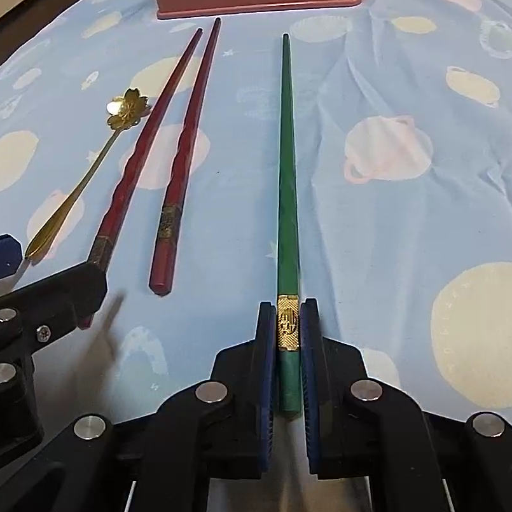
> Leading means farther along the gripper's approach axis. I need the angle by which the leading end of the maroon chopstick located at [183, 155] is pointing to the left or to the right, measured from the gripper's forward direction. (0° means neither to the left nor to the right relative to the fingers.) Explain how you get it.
Ends: upper [219, 18]; lower [158, 295]
Axis, lower to upper (right, down, forward): x=0.01, y=-0.84, z=0.54
Fingers: x=0.08, y=-0.35, z=0.93
Result: left by 3 deg
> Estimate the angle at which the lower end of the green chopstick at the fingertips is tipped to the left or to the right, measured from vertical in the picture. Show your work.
Ends: lower [289, 414]; upper [286, 34]
Result: 0 deg
